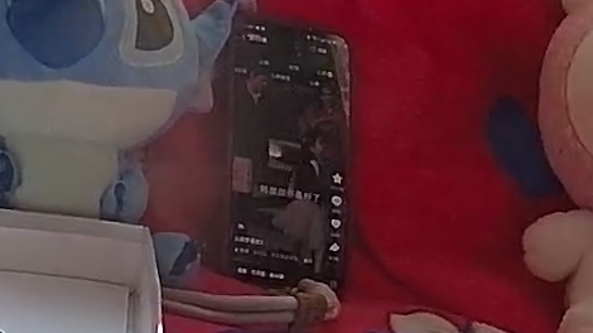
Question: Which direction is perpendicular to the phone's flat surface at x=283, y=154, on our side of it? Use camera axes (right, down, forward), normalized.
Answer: (0.26, -0.20, -0.94)

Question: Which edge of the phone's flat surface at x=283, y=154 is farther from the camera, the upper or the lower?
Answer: Upper

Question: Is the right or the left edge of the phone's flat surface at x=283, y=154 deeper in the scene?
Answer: Right

